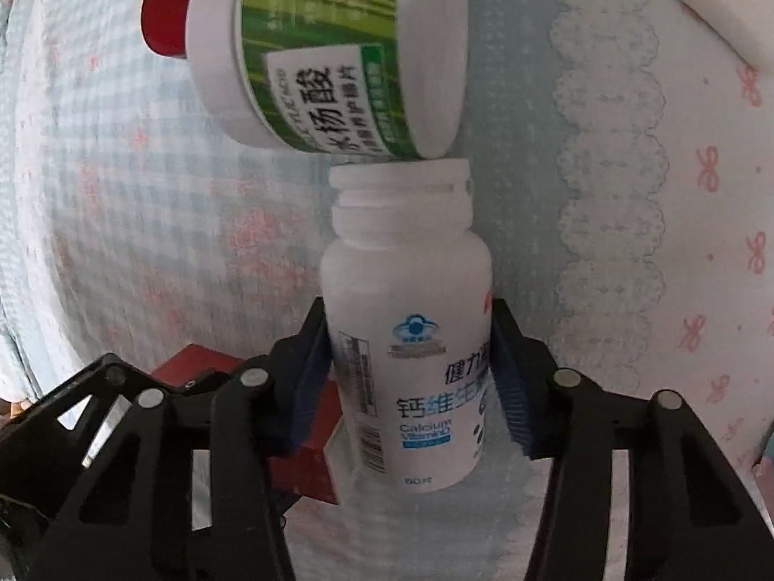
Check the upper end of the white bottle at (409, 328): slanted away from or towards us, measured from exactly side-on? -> towards us
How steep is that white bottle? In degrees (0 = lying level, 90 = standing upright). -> 4 deg
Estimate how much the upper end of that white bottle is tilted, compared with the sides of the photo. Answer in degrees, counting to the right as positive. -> -5
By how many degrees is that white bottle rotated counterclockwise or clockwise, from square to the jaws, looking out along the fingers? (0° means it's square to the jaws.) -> counterclockwise by 4 deg
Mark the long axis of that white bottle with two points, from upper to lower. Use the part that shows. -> (396, 161) and (422, 492)
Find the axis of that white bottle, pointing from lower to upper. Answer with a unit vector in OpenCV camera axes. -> (-0.08, -0.96, -0.27)
